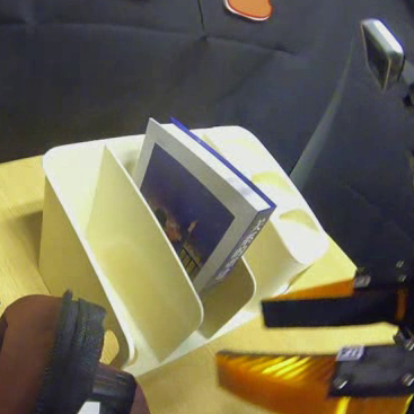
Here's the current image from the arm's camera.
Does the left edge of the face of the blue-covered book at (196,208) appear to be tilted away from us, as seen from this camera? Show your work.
Normal (right, down, forward): x=-0.68, y=0.17, z=-0.71
Result: Yes.
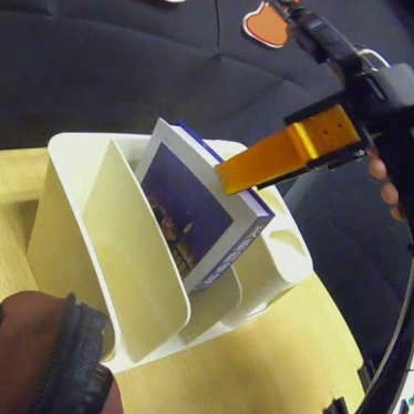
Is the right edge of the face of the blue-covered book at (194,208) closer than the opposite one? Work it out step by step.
Normal (right, down, forward): x=-0.66, y=0.04, z=-0.75
Result: Yes.
